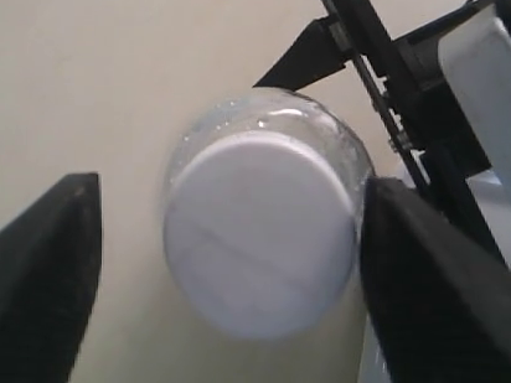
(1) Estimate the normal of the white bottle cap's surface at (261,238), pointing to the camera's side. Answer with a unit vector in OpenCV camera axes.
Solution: (-0.10, 0.16, -0.98)
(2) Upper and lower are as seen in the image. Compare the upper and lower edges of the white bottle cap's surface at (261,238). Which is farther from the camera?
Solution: Lower
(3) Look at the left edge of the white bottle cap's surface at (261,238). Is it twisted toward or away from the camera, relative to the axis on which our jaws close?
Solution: Away
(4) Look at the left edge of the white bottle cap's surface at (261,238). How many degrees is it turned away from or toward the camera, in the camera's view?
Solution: Away by 5 degrees
